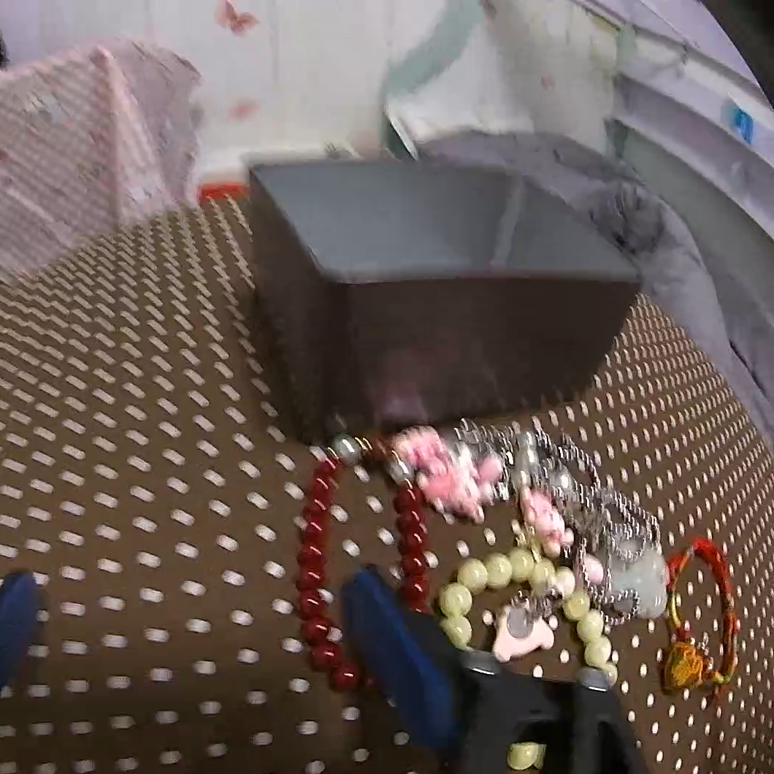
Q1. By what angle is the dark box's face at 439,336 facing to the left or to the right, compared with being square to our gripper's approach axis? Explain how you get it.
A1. Normal (right, down, forward): (0.37, 0.71, -0.61)
Fingers: (-0.42, -0.13, 0.90)
Result: to the right by 7 degrees

